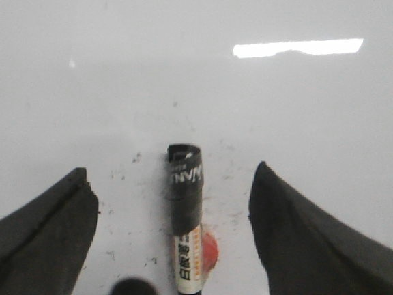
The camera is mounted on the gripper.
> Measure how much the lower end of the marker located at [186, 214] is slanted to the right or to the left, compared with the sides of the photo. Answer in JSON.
{"direction": "right", "degrees": 2}
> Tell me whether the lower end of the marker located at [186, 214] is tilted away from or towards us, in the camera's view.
away
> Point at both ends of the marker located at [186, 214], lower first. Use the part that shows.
[189, 294] and [184, 144]
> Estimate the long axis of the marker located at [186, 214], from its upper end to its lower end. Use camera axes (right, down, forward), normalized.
(0.01, 0.95, 0.32)
